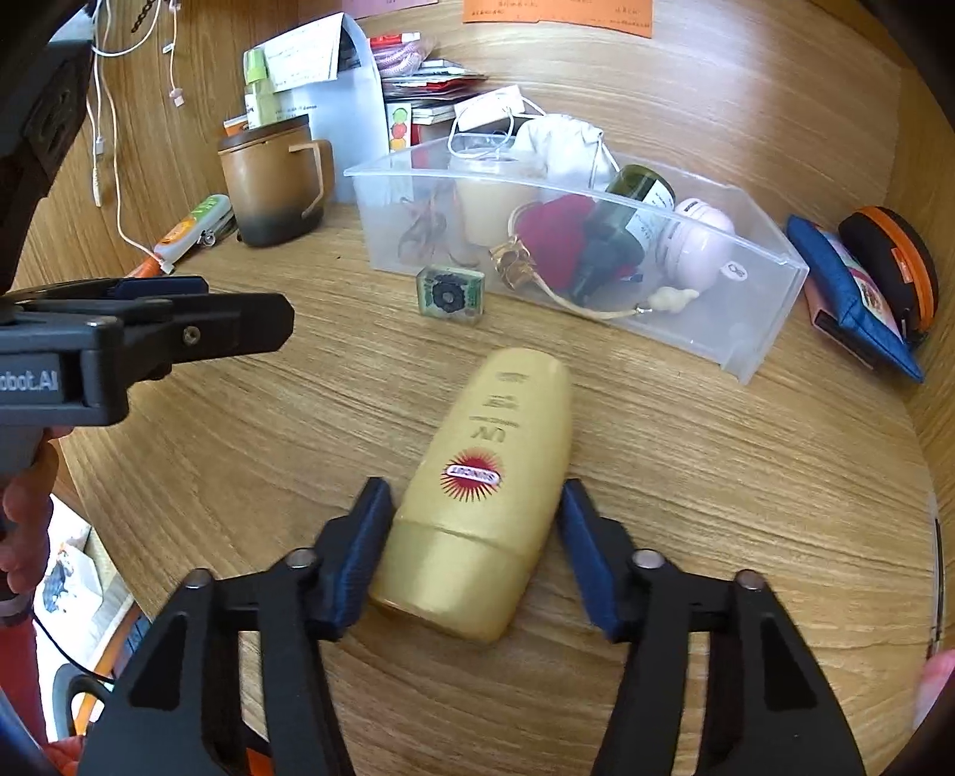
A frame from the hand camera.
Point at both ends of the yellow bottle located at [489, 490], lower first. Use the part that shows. [432, 626] and [540, 351]
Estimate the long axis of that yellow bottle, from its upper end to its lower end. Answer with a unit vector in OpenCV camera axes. [-0.34, 0.70, -0.62]
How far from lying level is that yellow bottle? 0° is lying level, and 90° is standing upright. 2 degrees.
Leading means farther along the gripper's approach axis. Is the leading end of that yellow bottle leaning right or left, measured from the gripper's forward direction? Right.
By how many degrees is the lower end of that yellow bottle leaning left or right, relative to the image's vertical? Left by 21 degrees.
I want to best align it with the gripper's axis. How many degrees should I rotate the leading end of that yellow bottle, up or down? Turn it down by 35 degrees.
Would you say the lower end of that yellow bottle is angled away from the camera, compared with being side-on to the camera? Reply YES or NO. NO
